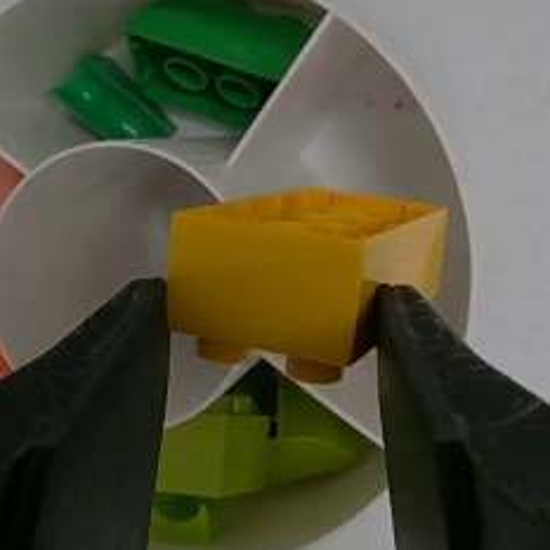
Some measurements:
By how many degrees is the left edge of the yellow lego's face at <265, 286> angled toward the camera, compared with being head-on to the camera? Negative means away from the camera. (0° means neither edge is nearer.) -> -17
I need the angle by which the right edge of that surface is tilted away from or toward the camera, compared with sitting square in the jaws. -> Toward by 14°.
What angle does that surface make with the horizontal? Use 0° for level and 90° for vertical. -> 2°.
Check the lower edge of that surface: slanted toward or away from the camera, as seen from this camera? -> Away.
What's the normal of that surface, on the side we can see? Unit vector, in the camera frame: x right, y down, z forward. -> [-0.27, 0.15, -0.95]
